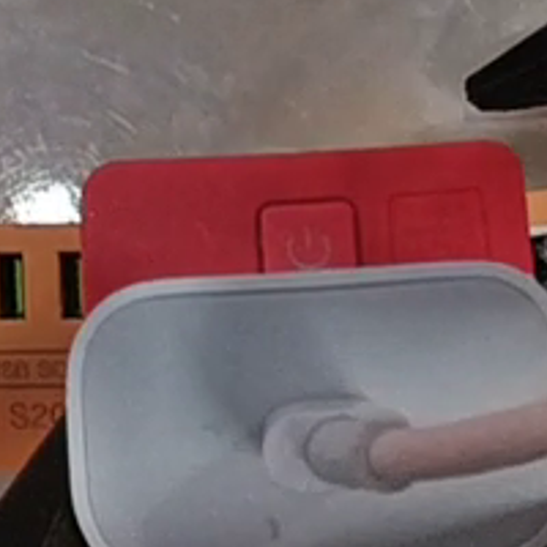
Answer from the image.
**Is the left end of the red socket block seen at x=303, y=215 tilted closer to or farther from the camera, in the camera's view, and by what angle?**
closer to the camera by 3°

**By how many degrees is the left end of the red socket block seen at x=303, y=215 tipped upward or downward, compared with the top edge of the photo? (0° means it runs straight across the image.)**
downward by 4°

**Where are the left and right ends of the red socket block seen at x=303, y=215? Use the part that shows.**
x=80, y=226 and x=526, y=196

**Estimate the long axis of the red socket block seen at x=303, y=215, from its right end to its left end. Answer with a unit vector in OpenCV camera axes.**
[-1.00, 0.07, -0.02]

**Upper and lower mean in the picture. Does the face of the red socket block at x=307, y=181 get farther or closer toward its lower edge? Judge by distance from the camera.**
closer

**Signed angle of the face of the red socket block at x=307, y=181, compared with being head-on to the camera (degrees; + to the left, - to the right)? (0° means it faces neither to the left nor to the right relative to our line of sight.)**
-3

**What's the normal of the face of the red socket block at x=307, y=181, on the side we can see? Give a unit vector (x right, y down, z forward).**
[0.01, -0.08, -1.00]

